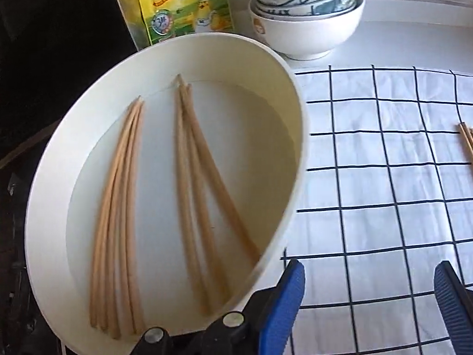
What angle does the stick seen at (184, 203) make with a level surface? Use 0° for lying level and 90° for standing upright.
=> 1°
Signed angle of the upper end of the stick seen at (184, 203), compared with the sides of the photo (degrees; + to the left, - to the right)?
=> 6
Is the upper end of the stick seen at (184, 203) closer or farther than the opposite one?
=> farther
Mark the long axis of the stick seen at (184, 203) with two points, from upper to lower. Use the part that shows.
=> (182, 89) and (206, 315)
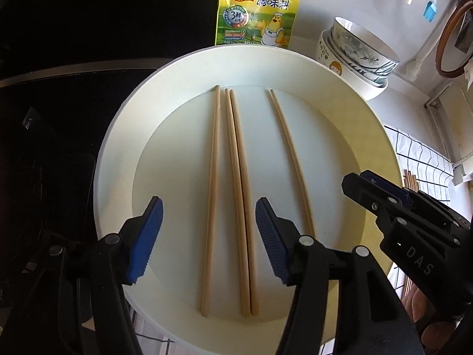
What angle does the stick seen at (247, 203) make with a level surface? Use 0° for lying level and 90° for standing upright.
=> 0°
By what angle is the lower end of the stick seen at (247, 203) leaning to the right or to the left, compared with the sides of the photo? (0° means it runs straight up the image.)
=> right by 6°
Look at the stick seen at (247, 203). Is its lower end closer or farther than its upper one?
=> closer
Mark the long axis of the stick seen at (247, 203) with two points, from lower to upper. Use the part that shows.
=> (254, 315) and (232, 89)
